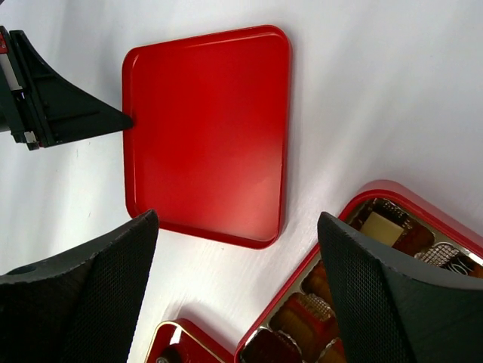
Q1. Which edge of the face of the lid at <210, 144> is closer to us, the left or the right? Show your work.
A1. Normal (right, down, forward): [-0.47, 0.12, -0.88]
Result: right

